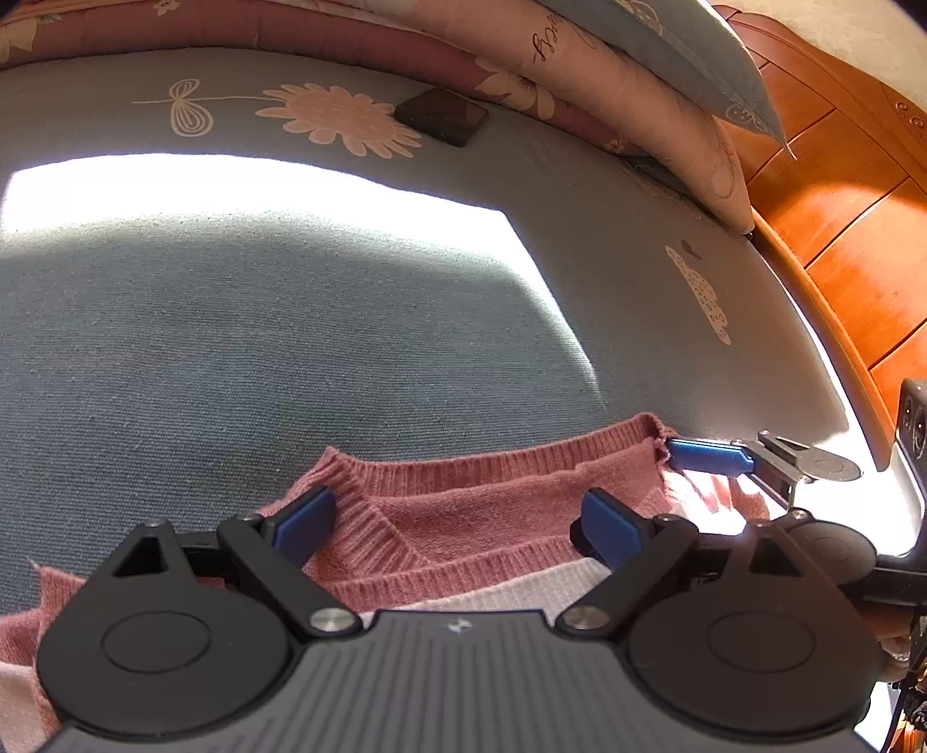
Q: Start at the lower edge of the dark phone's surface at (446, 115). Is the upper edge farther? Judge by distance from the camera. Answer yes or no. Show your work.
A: Normal (right, down, forward): [0.47, -0.52, -0.72]
Result: yes
